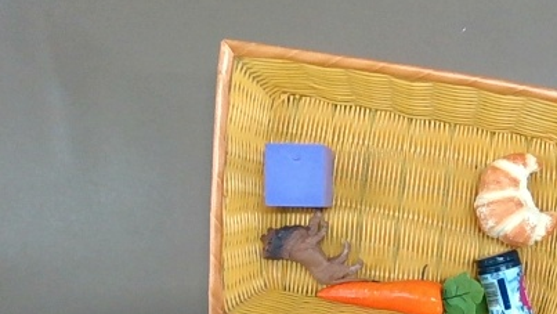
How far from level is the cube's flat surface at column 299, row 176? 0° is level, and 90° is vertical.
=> 6 degrees
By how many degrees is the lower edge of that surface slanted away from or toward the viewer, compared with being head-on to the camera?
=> toward the viewer by 6 degrees
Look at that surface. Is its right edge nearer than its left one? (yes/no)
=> yes
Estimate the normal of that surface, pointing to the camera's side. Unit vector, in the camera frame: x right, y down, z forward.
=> (-0.19, -0.14, -0.97)
